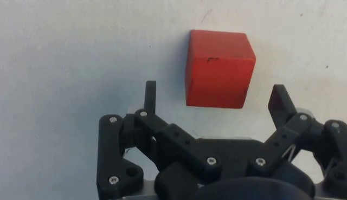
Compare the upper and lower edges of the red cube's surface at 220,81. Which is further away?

lower

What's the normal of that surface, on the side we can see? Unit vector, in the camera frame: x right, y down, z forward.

[-0.01, 0.56, -0.83]

